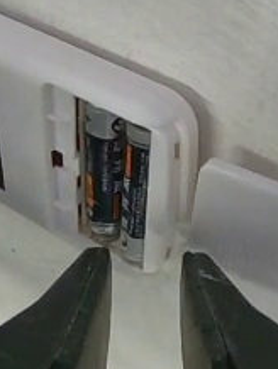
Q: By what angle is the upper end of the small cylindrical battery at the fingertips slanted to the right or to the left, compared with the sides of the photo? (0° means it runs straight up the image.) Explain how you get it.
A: Ends: upper (138, 123); lower (132, 261)
Result: 3° right
